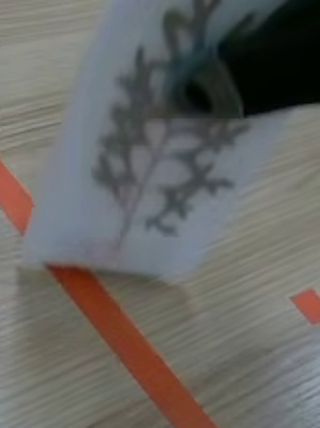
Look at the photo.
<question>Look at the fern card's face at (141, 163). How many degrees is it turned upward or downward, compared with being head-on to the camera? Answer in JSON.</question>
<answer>{"direction": "down", "degrees": 39}</answer>
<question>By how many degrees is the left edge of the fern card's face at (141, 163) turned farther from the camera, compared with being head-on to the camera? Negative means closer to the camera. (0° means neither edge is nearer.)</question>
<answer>-11</answer>
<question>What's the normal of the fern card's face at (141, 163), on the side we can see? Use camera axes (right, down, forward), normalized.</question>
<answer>(0.17, 0.67, -0.73)</answer>
